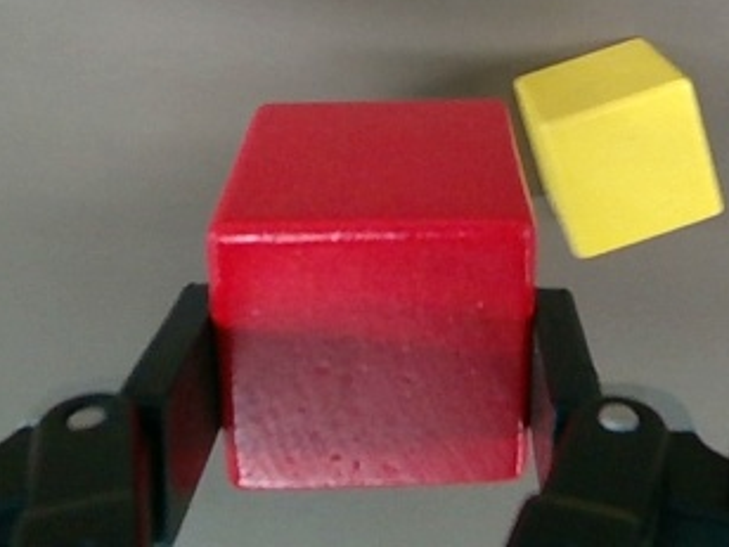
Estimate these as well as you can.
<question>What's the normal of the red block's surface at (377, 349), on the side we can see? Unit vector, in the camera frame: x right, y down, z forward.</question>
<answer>[-0.03, 0.48, -0.88]</answer>
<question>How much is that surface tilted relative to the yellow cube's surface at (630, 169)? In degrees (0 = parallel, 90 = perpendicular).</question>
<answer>6°</answer>
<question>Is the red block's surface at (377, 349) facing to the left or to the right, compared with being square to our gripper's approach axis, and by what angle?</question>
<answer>2° right</answer>
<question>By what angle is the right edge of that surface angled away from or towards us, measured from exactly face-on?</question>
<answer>1° towards</answer>
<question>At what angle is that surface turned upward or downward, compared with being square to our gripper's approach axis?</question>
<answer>6° down</answer>
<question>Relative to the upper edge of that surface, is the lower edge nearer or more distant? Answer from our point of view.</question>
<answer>more distant</answer>
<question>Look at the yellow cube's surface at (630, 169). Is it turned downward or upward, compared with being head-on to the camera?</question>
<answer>down</answer>
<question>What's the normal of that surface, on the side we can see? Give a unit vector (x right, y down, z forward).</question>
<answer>[0.05, 0.54, -0.84]</answer>
